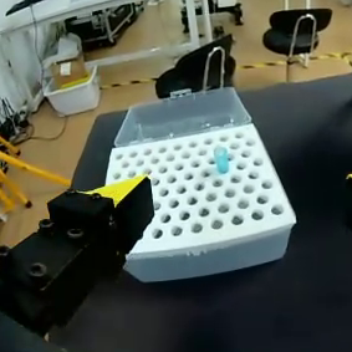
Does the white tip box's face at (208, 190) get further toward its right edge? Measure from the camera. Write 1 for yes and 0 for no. 0
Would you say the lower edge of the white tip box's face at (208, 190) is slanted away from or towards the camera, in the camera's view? Towards the camera.
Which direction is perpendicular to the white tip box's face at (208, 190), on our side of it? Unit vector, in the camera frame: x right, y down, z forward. x=-0.20, y=-0.63, z=-0.75
